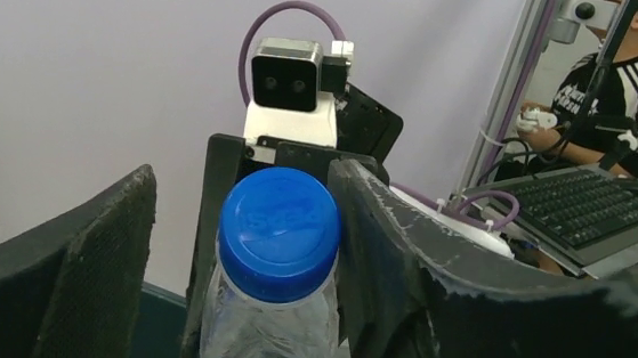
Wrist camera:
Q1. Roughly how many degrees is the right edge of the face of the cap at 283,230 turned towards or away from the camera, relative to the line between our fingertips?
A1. 2° towards the camera

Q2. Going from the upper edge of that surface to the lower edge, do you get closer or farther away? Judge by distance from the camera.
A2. closer

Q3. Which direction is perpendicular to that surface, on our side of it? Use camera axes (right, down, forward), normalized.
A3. (0.04, -0.57, -0.82)

